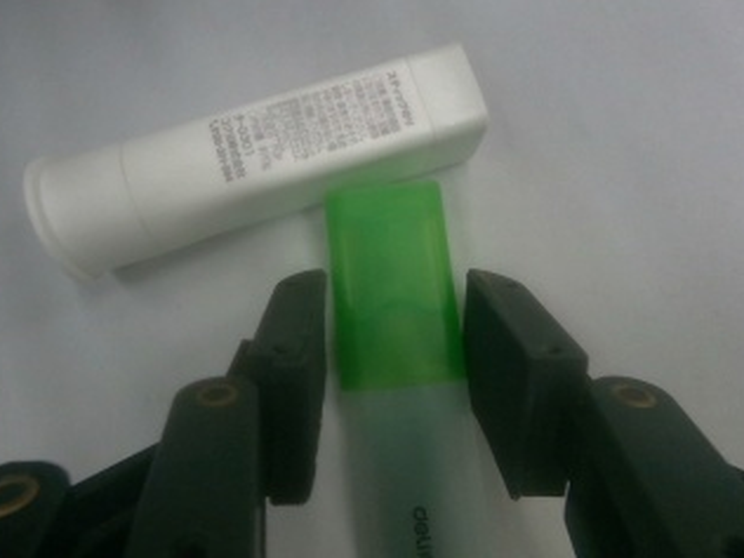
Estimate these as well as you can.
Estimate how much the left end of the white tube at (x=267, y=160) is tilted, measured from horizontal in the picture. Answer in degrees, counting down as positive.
18

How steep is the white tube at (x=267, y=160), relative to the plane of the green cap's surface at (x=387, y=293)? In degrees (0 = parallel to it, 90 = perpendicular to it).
1°

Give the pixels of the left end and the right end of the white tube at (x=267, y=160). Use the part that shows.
(x=40, y=236) and (x=480, y=90)

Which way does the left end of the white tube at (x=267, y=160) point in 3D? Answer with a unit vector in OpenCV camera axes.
(-0.94, 0.32, -0.07)

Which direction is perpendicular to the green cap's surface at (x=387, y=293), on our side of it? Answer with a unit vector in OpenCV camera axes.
(-0.01, -0.18, -0.98)

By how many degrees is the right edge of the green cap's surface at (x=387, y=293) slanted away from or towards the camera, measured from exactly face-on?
1° away from the camera

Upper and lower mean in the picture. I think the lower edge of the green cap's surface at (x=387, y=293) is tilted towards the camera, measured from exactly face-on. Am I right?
yep

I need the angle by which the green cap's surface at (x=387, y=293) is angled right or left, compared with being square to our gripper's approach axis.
4° left

